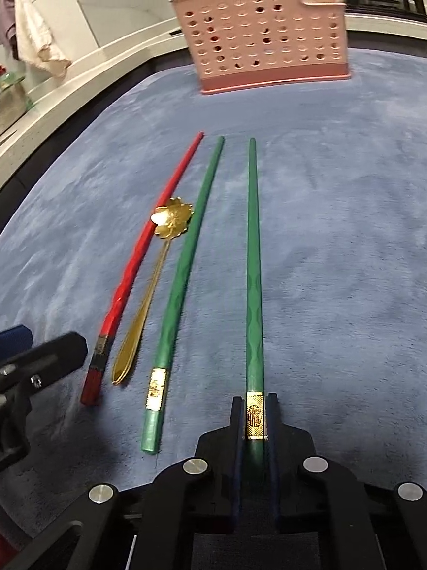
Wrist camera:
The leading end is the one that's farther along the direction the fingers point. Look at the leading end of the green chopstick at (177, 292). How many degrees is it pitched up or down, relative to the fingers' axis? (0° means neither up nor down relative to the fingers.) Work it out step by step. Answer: Ends: upper (223, 136); lower (148, 452)
Axis, lower to upper (right, down, forward): x=0.14, y=-0.83, z=0.53
Fingers: x=0.14, y=-0.11, z=0.98
Result: Up by 50°
